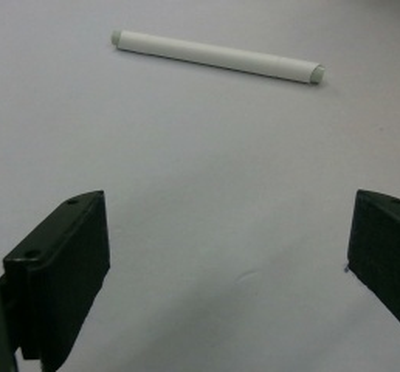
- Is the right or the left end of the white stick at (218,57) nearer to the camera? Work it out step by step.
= Ends: right (323,76); left (111,38)
Axis, left to right (right, down, forward): [0.95, 0.25, -0.21]
Result: Right.
